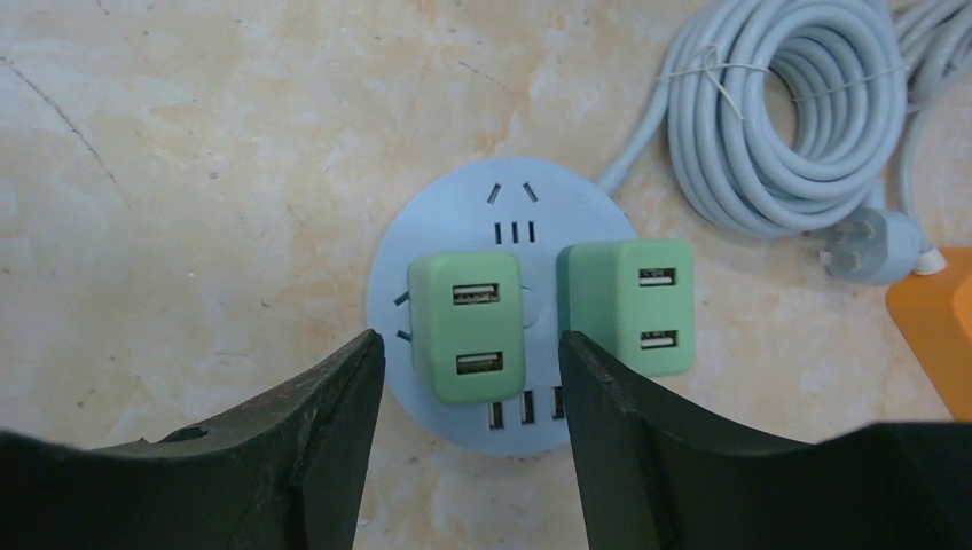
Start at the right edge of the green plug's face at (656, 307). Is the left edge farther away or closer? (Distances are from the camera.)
Closer.
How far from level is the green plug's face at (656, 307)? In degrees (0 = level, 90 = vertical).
2 degrees.
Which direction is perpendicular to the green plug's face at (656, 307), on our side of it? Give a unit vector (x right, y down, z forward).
x=0.21, y=0.01, z=-0.98
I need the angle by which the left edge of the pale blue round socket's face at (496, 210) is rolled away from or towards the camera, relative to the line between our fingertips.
Towards the camera by 14 degrees.
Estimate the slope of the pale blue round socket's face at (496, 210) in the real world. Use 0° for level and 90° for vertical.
1 degree.
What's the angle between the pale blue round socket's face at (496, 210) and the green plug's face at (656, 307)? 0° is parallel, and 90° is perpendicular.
2 degrees.
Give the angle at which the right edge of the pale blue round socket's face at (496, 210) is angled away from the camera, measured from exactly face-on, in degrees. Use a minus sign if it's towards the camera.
16
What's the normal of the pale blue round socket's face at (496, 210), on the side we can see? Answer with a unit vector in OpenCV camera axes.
x=0.25, y=-0.01, z=-0.97
